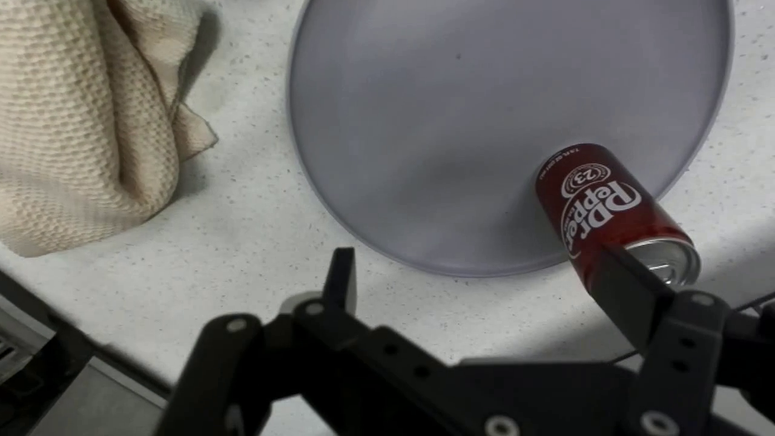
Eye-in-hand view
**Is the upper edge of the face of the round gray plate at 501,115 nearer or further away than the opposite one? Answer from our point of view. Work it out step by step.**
Normal (right, down, forward): (-0.03, 0.56, -0.83)
Result: nearer

